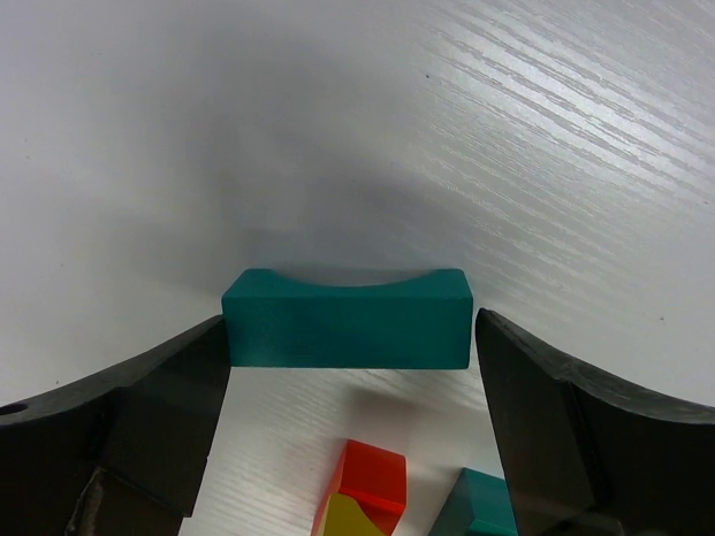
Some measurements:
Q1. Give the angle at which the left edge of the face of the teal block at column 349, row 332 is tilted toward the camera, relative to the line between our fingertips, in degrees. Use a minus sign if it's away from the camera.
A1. -3

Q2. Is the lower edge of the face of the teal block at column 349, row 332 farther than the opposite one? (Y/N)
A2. Y

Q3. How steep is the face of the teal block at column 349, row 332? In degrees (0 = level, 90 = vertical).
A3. 3 degrees.

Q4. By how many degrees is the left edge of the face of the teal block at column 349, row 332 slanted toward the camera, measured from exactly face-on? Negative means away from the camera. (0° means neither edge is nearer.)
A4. -6

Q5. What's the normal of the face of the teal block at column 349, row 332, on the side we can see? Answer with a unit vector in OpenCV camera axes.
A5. x=-0.08, y=0.29, z=-0.95

